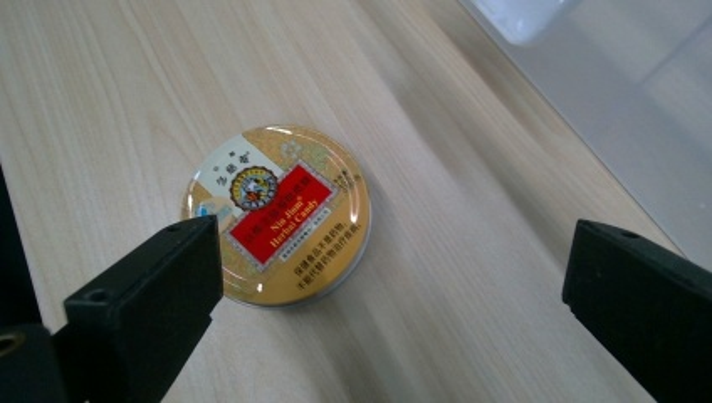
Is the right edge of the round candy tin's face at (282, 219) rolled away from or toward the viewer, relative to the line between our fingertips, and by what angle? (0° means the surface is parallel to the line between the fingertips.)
2 degrees toward
